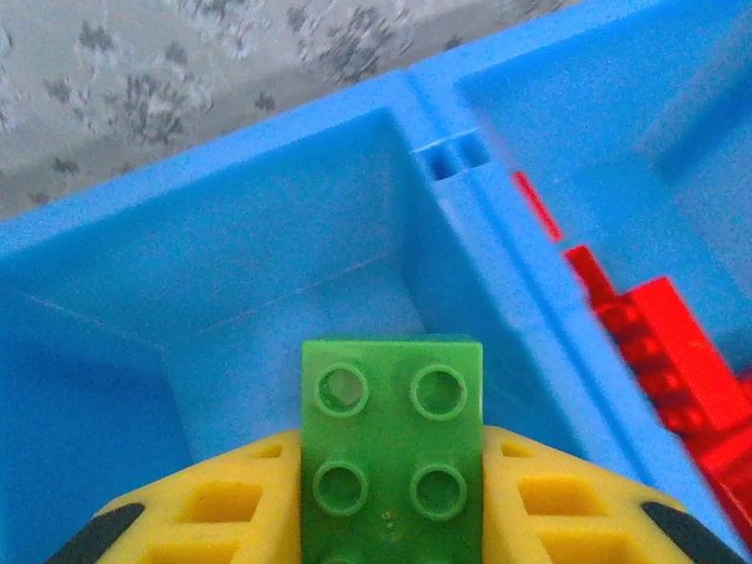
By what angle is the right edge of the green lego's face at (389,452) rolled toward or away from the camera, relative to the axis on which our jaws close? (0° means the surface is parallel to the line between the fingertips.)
2 degrees toward the camera.
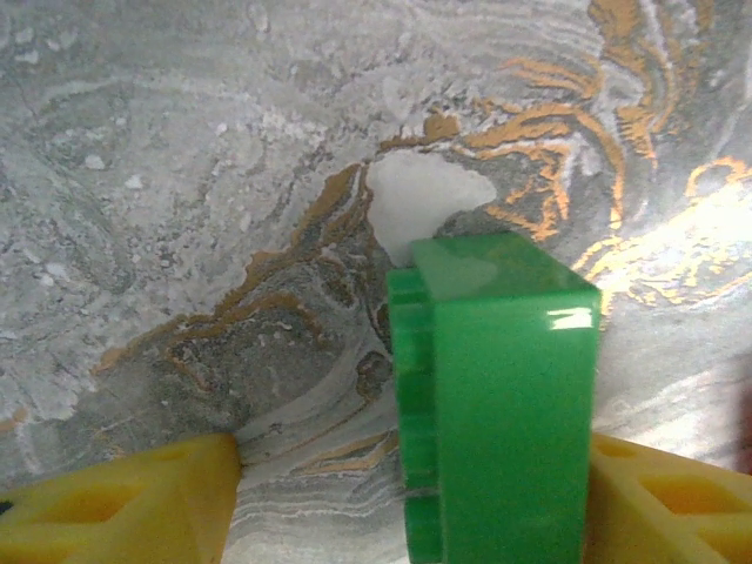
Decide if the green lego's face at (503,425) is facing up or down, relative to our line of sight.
Down.
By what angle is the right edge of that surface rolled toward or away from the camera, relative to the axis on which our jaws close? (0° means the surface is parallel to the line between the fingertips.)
2 degrees away from the camera.
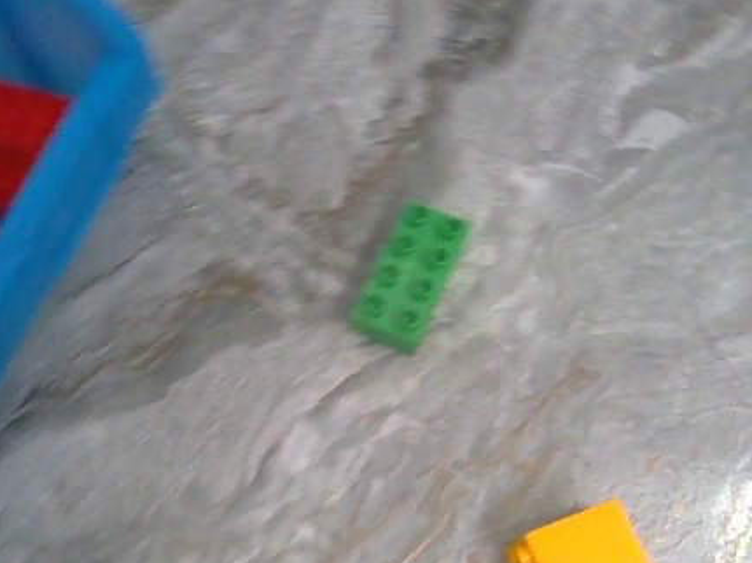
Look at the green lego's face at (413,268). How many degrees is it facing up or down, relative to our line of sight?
26 degrees up.
